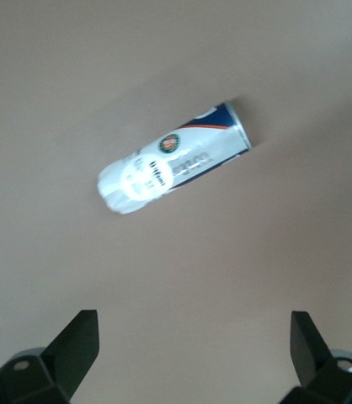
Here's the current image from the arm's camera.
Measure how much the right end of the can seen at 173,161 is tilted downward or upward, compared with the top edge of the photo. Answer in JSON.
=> {"direction": "up", "degrees": 28}
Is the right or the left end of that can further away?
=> the left end
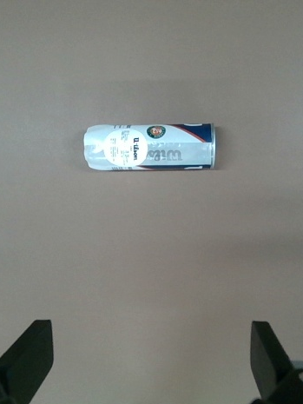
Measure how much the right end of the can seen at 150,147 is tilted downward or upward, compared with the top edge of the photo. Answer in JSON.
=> {"direction": "none", "degrees": 0}
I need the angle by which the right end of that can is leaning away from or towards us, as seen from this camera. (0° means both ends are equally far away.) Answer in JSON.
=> {"direction": "towards", "degrees": 6}
